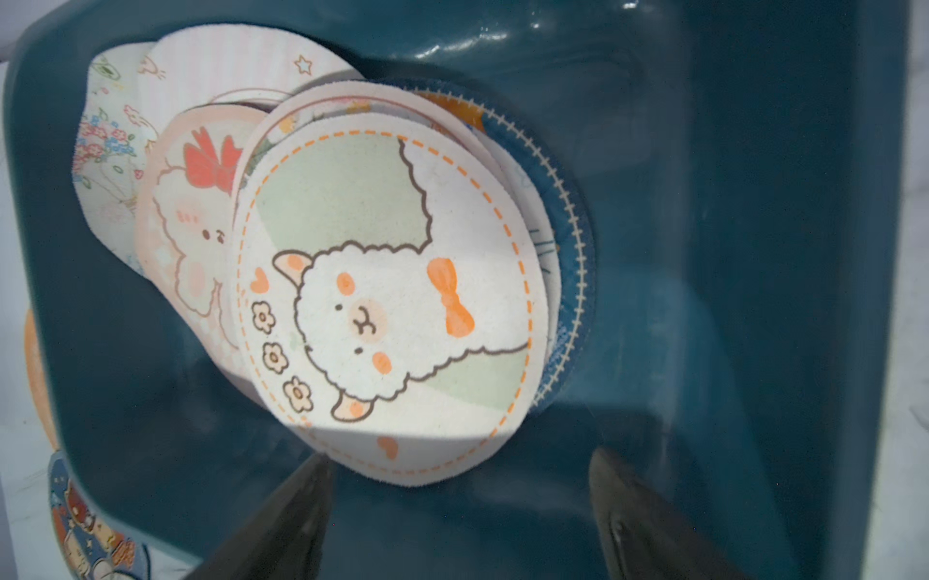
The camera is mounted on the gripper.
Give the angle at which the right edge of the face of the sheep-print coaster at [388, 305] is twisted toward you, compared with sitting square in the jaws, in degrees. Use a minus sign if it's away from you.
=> 16
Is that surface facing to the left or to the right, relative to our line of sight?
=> Left
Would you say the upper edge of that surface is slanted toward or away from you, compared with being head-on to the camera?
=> Toward
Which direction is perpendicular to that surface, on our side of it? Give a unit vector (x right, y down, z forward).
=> (-0.26, 0.20, -0.94)
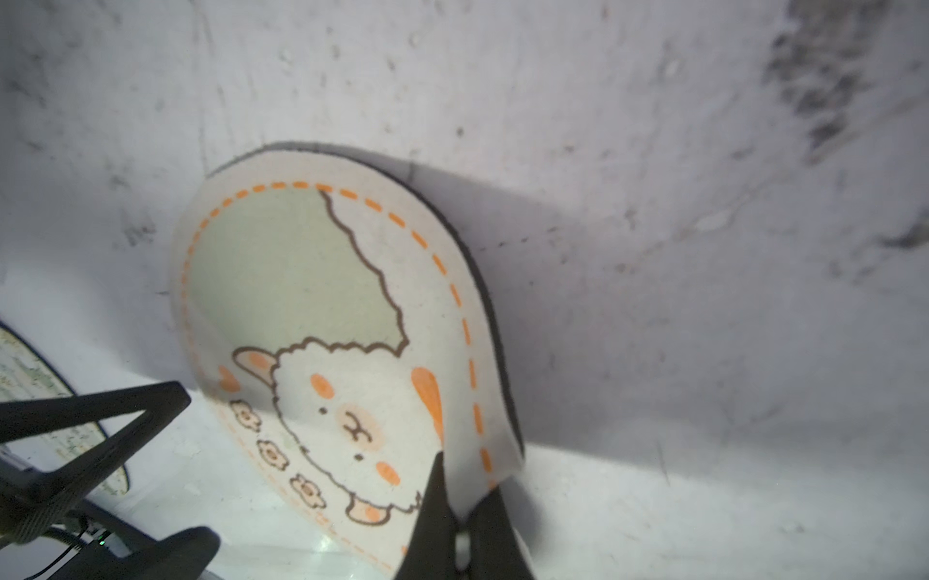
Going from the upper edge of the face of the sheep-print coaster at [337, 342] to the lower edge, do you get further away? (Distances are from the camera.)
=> Yep
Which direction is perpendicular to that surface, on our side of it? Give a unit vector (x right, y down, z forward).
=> (-0.35, 0.41, -0.84)
